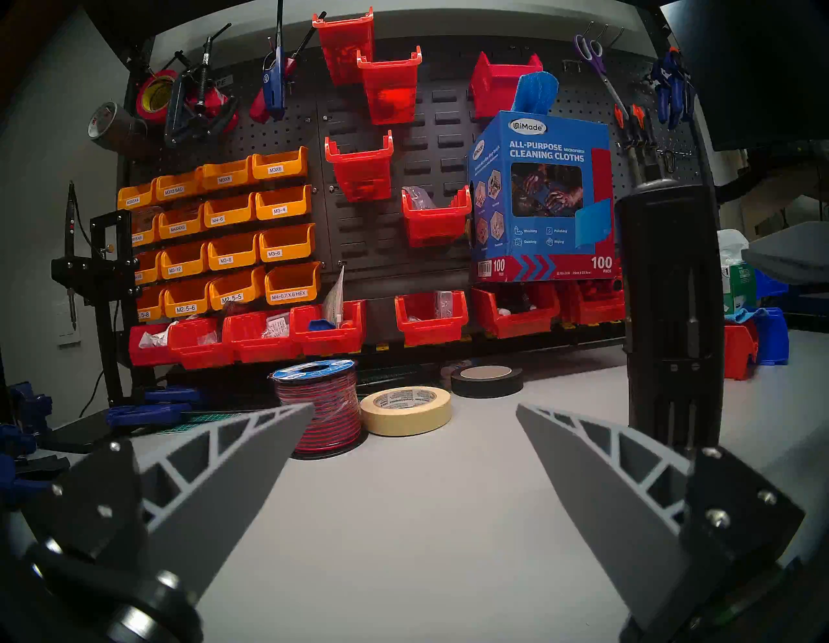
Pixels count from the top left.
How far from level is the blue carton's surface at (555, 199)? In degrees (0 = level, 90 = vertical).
87 degrees

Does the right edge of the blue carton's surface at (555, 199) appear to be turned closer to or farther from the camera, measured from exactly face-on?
farther from the camera

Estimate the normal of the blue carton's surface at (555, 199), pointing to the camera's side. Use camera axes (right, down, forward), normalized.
[0.14, 0.13, -0.98]

